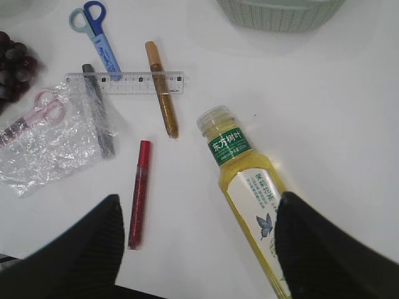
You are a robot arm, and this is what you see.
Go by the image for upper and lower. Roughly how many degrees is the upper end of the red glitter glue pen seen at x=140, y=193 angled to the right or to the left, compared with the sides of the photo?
6° to the right
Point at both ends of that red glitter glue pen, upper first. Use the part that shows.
x=146, y=140 and x=133, y=249
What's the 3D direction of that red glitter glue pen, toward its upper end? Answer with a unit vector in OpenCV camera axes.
[0.09, -0.99, 0.08]
